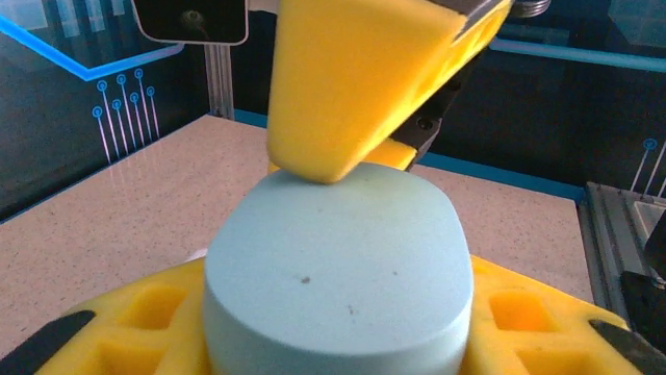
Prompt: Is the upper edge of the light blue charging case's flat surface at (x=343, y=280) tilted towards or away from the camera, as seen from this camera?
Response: Away from the camera

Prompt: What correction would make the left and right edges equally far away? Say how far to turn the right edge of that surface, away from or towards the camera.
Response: Turn it 6° towards the camera

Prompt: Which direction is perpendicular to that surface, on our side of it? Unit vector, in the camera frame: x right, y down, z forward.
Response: (0.06, -0.85, -0.52)

